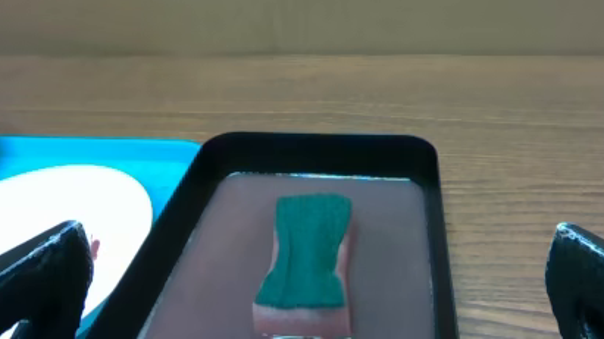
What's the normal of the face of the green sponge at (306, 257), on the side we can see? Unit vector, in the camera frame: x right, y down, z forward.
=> [-0.10, -0.77, -0.63]
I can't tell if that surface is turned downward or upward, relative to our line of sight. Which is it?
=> Up.
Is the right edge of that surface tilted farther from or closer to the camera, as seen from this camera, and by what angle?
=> Closer by 8 degrees.
